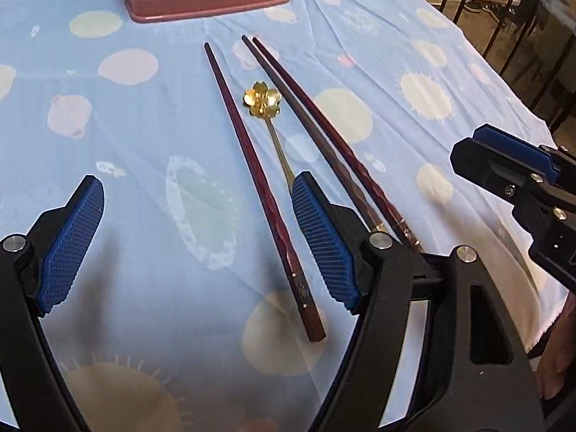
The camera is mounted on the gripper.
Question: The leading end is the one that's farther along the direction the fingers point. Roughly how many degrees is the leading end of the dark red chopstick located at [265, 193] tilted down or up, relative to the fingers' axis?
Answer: 28° up

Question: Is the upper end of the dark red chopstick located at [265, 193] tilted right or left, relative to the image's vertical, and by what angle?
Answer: 21° left

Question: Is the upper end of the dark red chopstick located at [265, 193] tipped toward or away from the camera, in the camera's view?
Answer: away

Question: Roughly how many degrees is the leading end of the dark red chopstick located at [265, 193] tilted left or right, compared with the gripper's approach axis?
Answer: 13° left

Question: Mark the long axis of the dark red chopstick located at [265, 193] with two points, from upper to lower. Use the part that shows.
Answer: [205, 43] and [318, 341]

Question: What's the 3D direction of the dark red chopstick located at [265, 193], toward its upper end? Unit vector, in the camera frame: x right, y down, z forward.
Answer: (-0.36, -0.88, 0.31)

